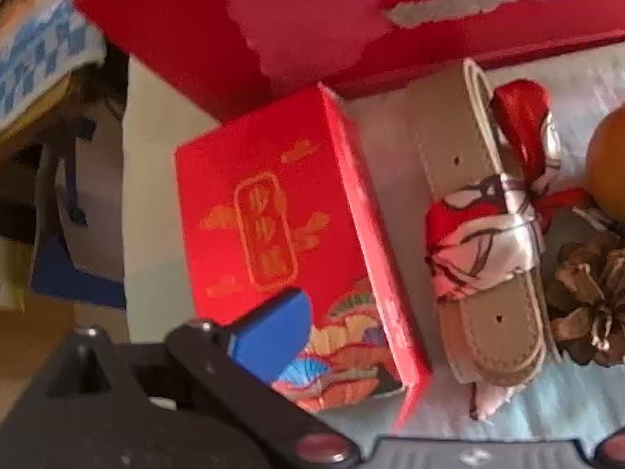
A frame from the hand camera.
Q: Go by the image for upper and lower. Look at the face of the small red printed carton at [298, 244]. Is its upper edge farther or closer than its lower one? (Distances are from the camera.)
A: farther
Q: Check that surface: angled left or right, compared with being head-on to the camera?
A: left
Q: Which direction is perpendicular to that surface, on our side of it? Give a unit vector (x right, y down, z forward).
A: (-0.41, -0.15, -0.90)
